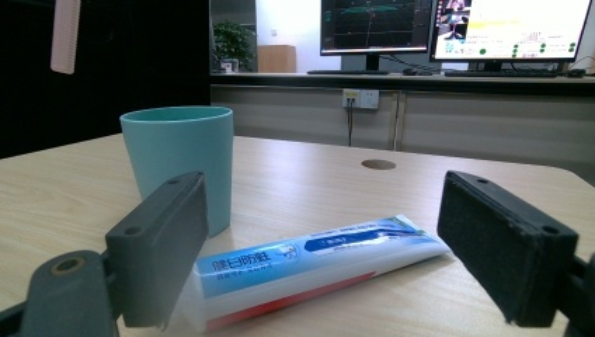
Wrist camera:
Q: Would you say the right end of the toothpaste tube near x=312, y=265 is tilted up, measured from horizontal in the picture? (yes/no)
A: Yes
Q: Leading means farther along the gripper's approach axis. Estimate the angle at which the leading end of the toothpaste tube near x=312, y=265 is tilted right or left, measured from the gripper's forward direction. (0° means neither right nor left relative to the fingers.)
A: 61° right
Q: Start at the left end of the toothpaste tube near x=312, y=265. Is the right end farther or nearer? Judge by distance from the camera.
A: Farther
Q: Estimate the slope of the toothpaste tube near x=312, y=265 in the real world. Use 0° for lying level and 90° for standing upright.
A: 4°
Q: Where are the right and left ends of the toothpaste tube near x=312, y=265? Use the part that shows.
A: x=440, y=228 and x=180, y=303
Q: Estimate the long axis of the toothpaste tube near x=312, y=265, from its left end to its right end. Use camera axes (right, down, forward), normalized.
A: [0.87, -0.09, 0.48]
